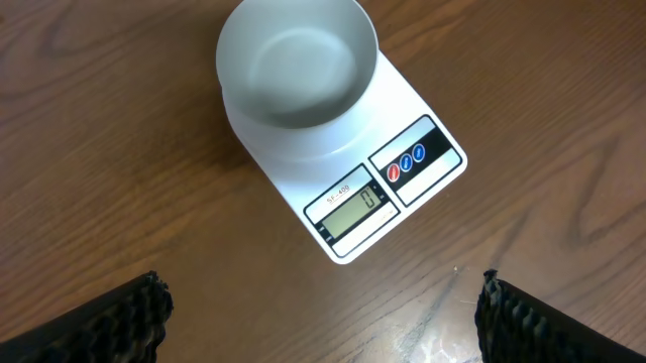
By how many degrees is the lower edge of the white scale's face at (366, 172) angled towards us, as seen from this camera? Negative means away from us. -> 5
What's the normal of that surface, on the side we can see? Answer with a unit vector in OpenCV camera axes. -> [0.02, -0.07, -1.00]
